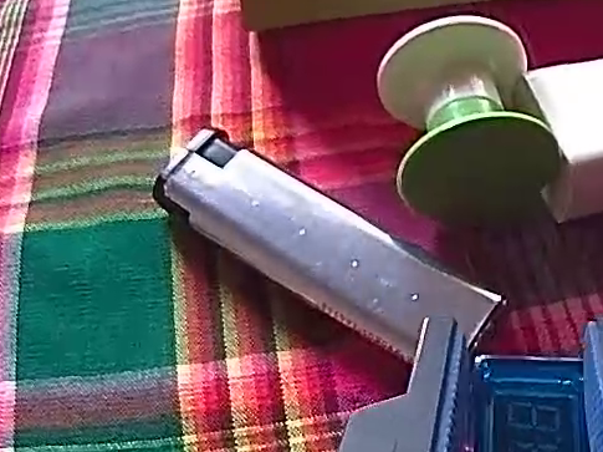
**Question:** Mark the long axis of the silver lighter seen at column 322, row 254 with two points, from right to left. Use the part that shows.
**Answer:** column 480, row 342 and column 167, row 159

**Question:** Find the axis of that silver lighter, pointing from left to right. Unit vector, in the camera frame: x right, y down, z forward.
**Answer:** x=0.80, y=0.46, z=-0.39

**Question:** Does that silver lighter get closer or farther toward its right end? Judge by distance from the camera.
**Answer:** closer

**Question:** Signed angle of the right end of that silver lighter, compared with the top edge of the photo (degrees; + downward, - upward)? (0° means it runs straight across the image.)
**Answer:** 30

